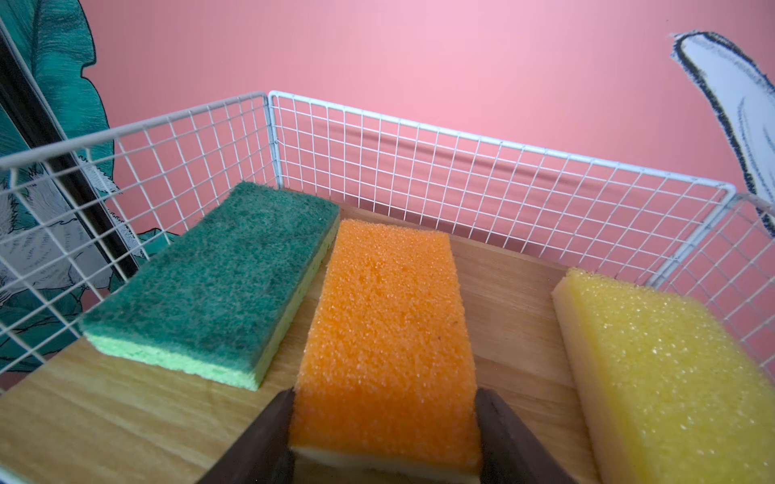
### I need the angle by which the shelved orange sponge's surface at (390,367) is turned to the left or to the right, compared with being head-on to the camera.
To the right by 7 degrees

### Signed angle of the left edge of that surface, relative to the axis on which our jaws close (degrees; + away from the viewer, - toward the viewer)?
-5

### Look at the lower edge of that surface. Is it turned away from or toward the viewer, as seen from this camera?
Toward the viewer

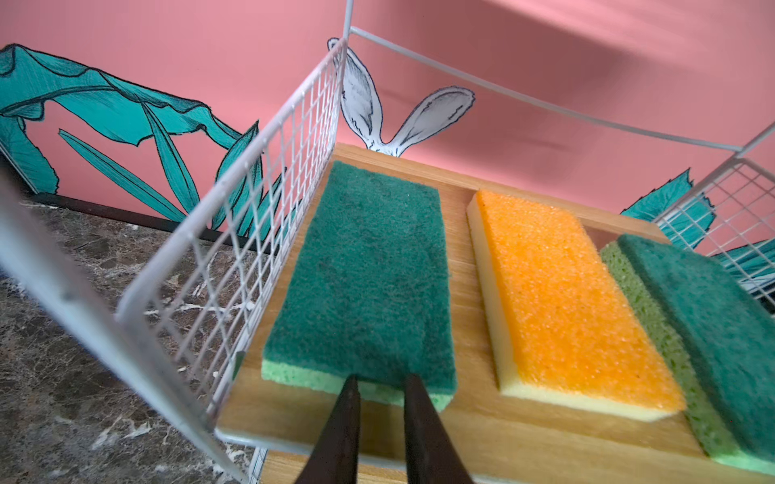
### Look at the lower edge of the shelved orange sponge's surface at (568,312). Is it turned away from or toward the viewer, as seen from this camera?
Toward the viewer

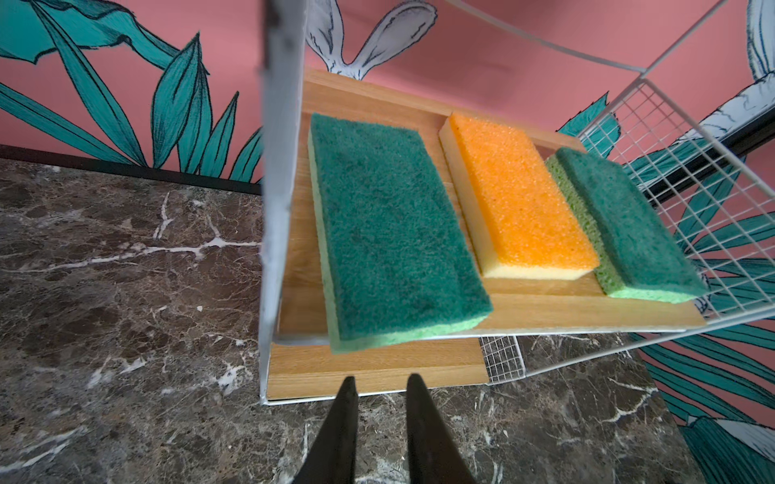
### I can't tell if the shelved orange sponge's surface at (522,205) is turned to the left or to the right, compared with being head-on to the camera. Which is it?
To the right

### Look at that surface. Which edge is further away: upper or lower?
The upper edge

